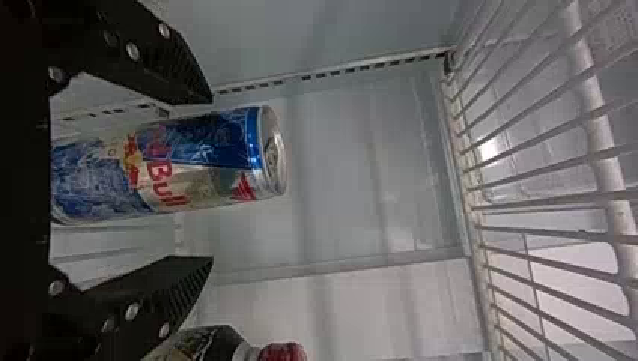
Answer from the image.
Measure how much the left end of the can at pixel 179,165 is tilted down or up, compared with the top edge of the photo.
10 deg down
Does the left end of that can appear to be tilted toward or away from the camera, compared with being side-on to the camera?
Away
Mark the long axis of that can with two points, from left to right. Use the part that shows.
43,190 and 283,146
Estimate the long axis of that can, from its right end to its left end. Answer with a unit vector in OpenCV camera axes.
(-0.98, 0.16, 0.11)
